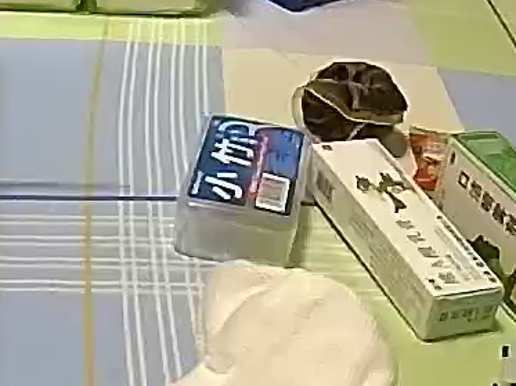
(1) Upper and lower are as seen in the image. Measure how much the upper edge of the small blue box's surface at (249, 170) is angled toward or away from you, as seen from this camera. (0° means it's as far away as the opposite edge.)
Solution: away from me by 55°
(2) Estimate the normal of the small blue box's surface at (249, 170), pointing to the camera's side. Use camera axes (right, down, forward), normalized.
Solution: x=0.16, y=-0.80, z=-0.58
